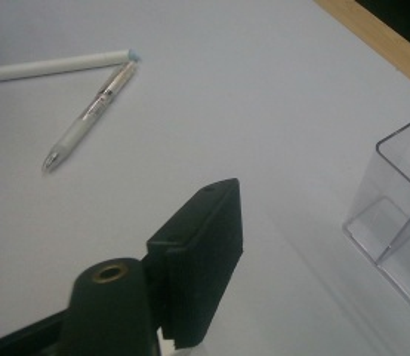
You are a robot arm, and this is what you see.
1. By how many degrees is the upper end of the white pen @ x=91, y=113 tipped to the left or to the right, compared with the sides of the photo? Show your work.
Ends: upper x=134, y=60; lower x=44, y=171
Result: 39° right
